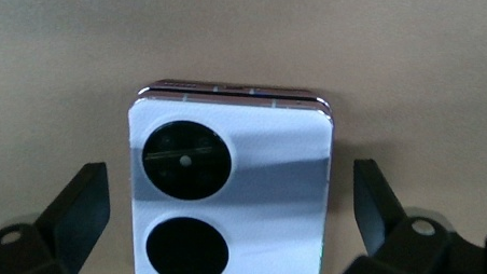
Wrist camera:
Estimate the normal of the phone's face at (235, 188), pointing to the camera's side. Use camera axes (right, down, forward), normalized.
(-0.08, 0.46, -0.88)
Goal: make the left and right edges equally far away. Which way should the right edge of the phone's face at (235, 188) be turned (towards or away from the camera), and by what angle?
turn it away from the camera by 7°
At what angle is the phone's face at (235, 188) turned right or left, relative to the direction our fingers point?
left by 3°
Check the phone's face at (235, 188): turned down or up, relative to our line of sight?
down
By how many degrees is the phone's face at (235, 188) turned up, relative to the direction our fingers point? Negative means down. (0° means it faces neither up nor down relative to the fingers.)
-5
